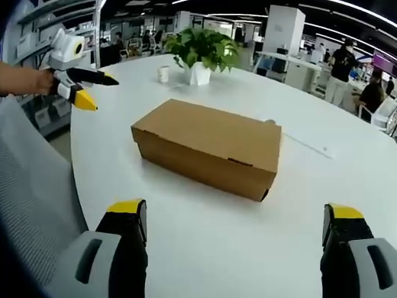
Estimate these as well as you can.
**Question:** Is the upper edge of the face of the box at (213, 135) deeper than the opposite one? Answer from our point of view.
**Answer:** Yes

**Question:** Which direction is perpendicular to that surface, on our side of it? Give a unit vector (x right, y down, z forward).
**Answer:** [0.00, -0.76, -0.65]

